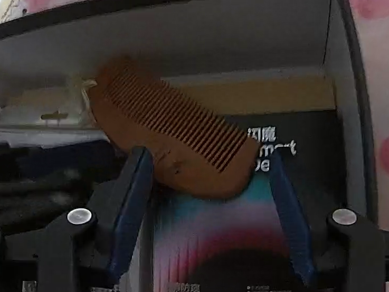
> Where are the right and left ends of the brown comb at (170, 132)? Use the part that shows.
(246, 185) and (96, 75)
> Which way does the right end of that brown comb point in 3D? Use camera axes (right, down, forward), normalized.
[0.76, 0.54, -0.36]
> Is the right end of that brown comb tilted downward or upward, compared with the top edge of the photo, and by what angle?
36° down
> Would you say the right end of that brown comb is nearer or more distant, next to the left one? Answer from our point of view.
Nearer
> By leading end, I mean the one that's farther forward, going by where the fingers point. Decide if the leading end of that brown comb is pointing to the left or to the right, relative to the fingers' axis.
Left
